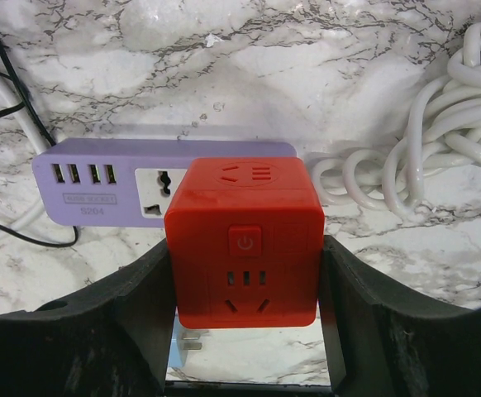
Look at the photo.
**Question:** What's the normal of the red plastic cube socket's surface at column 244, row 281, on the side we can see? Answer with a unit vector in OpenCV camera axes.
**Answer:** x=-0.01, y=0.39, z=-0.92

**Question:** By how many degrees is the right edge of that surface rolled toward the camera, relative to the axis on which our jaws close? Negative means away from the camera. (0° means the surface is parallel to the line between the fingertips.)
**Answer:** -4

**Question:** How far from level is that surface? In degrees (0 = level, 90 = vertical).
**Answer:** 5°

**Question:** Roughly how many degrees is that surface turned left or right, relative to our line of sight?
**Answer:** 0°

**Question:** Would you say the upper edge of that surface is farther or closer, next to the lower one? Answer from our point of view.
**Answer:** Closer

